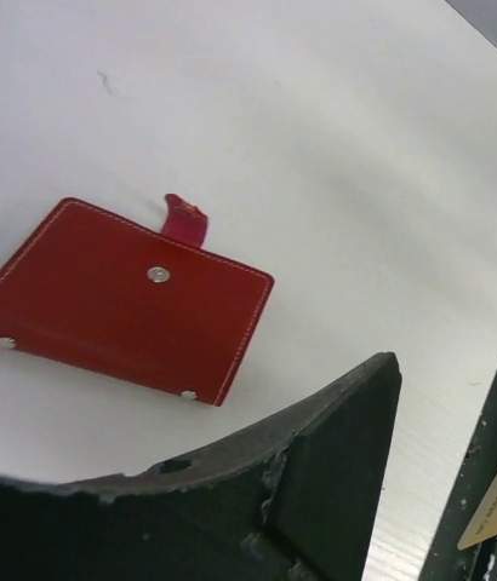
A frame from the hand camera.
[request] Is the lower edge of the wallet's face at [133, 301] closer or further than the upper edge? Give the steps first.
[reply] Normal (right, down, forward): [0.20, -0.43, -0.88]
Result: Closer.
